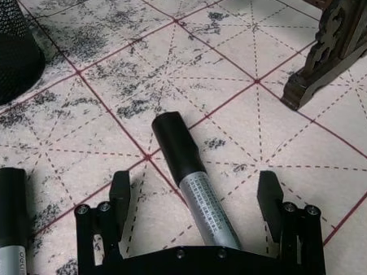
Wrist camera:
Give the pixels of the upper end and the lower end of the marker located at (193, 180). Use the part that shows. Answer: (164, 112) and (226, 256)
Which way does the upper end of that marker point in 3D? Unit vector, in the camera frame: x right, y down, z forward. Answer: x=-0.36, y=-0.79, z=0.50
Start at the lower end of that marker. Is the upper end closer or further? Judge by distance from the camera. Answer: Further
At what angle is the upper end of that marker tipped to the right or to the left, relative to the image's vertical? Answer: 23° left
